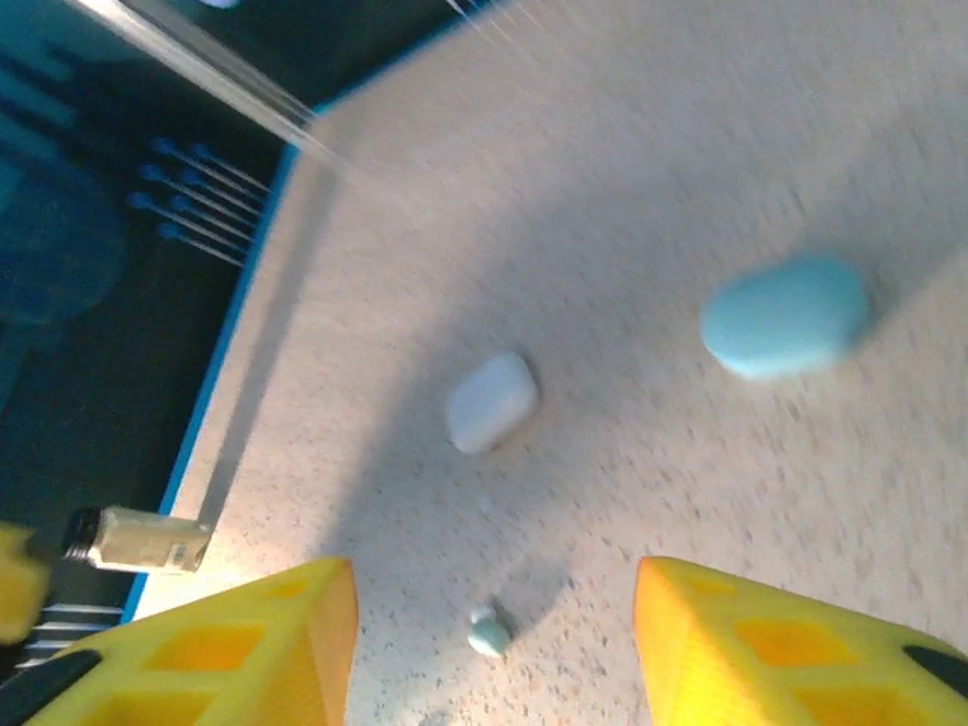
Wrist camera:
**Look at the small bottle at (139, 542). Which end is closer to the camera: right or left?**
The left end.

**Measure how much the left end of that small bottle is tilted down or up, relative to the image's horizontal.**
Up by 8°.

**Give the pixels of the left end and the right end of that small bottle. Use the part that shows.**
(66, 531) and (205, 552)

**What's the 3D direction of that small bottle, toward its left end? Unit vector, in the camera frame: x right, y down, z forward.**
x=-0.70, y=-0.34, z=-0.63

